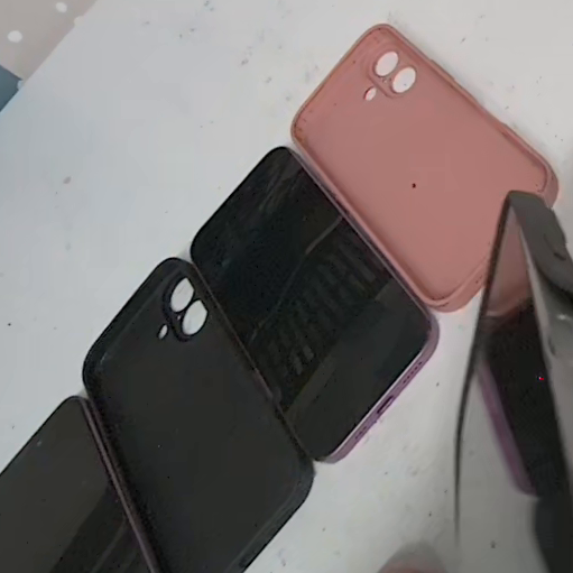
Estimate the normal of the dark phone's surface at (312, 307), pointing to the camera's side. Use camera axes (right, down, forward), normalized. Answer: x=-0.64, y=-0.34, z=-0.69
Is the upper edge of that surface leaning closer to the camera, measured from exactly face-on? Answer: no
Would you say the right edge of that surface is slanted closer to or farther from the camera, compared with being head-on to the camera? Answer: closer
